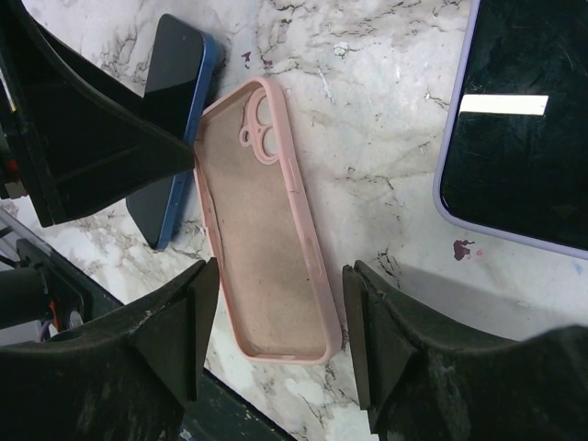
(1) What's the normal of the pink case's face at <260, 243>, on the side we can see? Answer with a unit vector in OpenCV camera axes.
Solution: x=-0.61, y=0.13, z=-0.78
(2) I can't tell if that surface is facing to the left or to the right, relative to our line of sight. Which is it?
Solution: left
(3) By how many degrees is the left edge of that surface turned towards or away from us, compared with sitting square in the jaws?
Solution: 37° away
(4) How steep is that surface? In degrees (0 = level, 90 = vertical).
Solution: 2°
